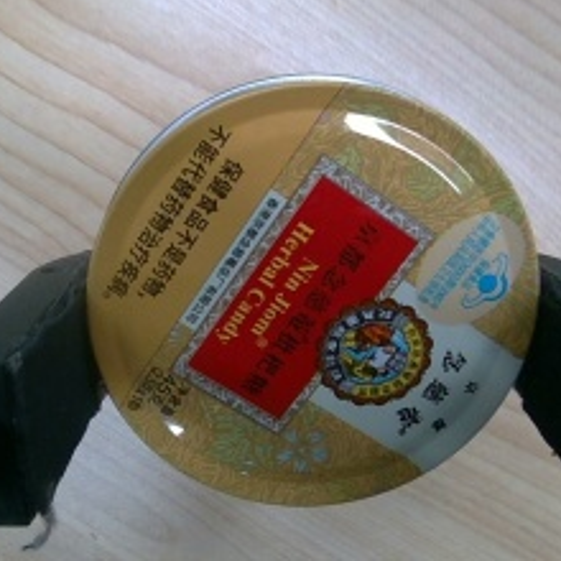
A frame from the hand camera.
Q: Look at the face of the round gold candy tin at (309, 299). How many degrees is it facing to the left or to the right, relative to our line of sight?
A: 5° right.
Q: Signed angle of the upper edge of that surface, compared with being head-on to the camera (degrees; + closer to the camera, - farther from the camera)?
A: 17
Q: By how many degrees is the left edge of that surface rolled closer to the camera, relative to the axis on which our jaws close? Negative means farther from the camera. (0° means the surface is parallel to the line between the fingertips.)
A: -1
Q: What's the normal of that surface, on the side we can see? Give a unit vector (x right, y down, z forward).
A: (0.03, 0.27, -0.96)
